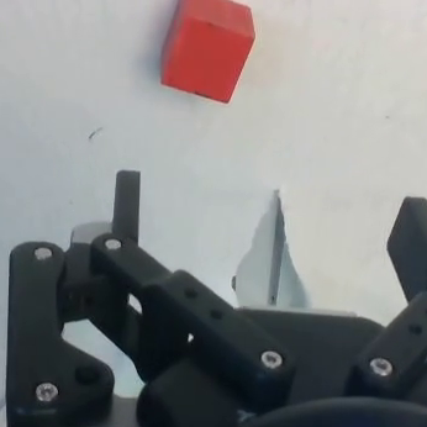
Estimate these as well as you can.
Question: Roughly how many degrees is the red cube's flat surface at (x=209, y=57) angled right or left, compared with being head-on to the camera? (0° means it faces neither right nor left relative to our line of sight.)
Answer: 2° right.

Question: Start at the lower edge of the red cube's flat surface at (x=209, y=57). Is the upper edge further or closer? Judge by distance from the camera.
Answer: Closer.

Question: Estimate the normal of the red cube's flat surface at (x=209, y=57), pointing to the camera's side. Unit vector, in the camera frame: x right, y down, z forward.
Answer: (0.04, 0.60, -0.80)

